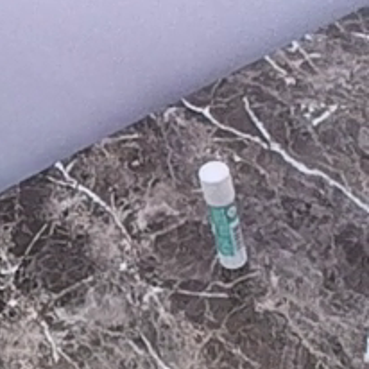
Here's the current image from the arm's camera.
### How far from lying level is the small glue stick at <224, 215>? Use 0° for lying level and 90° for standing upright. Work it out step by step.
Ends: lower <234, 269>; upper <212, 161>
Axis, upper to lower (right, down, forward): (0.20, 0.76, 0.62)
Up: (-0.20, -0.75, -0.63)
Result: 89°

